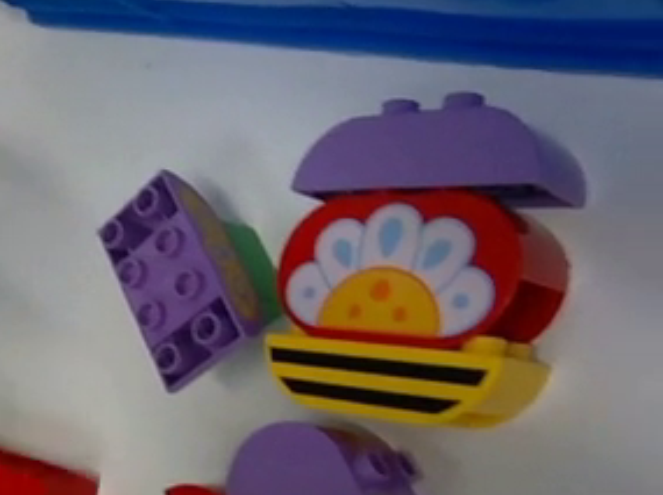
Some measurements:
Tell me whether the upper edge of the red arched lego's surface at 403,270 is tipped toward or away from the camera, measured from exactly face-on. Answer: Away from the camera.
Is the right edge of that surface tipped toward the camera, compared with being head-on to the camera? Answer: Yes.
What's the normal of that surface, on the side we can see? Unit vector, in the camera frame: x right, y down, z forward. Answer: (-0.49, -0.17, -0.85)
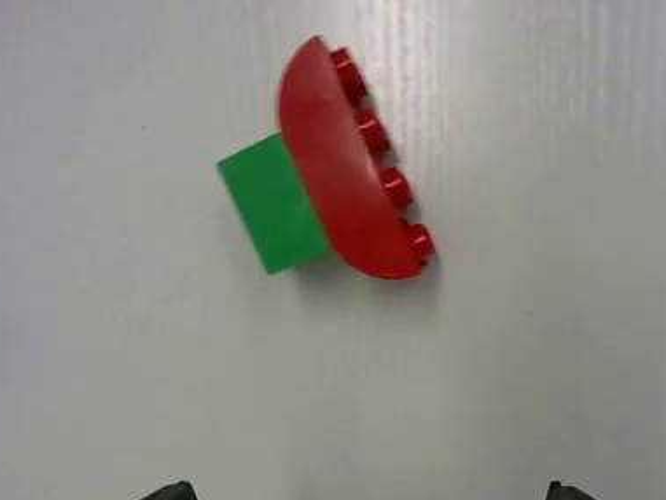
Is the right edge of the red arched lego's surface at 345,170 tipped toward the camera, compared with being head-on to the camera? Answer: Yes.
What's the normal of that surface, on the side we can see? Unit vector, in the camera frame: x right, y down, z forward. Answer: (-0.16, -0.02, -0.99)
